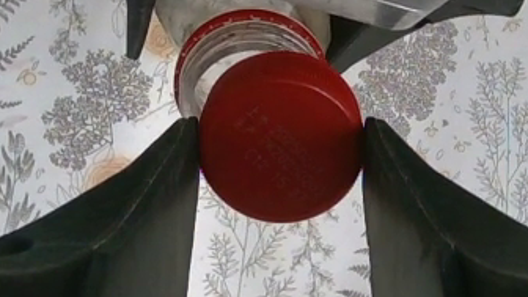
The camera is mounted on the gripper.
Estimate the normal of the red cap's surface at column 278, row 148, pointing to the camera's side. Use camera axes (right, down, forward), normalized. x=-0.02, y=0.43, z=-0.90
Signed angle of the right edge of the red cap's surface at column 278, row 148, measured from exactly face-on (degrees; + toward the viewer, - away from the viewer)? 0
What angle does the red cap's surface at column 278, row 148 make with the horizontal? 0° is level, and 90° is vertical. 28°
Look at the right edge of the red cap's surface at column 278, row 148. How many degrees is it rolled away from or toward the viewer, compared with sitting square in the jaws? Away from the viewer by 1°
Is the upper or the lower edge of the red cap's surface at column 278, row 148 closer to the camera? The upper edge
